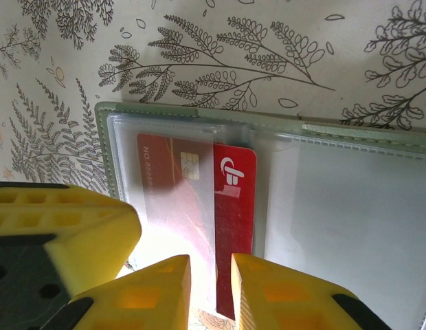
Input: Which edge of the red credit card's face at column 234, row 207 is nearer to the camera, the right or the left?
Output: Right.
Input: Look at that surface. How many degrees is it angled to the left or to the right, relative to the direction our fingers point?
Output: Left by 30 degrees.
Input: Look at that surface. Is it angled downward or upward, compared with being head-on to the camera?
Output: Down.
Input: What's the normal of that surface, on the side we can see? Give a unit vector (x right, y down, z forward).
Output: [-0.48, 0.33, -0.81]
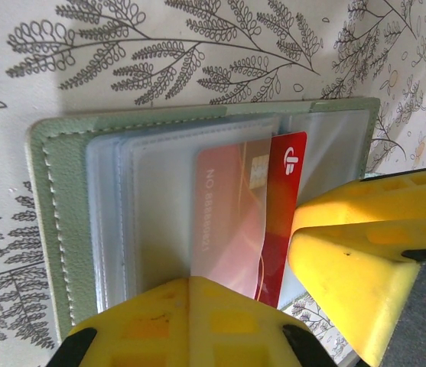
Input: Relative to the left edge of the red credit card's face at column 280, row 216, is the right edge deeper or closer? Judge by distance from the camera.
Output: Deeper.
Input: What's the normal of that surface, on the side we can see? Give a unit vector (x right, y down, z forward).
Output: [0.42, 0.31, -0.85]
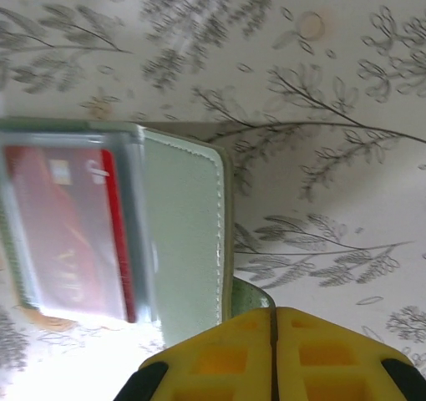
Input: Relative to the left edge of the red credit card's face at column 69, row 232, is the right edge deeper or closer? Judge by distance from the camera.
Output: Closer.
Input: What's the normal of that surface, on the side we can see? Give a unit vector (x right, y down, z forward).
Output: [-0.36, 0.36, -0.86]
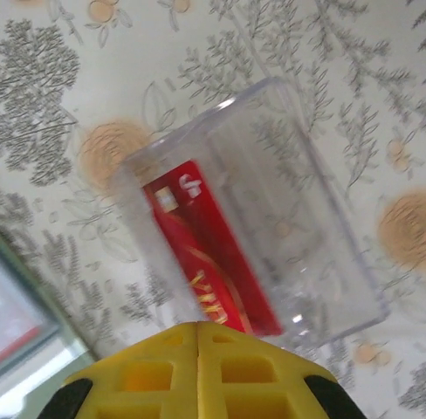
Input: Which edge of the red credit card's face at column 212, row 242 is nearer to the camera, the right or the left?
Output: Right.
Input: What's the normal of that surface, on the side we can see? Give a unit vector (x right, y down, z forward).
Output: [-0.52, 0.38, -0.76]
